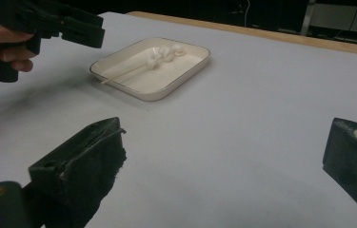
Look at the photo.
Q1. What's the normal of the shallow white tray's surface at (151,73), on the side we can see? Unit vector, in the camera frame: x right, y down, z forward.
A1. [-0.14, -0.75, -0.65]

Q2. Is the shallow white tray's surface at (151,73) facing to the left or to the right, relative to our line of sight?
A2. Left.

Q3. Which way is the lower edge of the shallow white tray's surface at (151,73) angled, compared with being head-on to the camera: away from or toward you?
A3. Toward.

